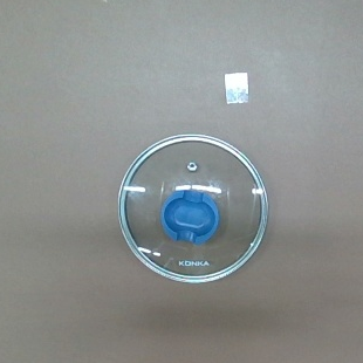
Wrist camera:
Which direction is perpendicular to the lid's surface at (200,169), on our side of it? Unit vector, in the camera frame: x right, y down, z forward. x=-0.08, y=0.07, z=-0.99
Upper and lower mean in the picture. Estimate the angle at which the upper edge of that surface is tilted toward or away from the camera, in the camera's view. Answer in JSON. {"direction": "toward", "degrees": 3}
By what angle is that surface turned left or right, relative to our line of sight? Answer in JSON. {"direction": "left", "degrees": 2}
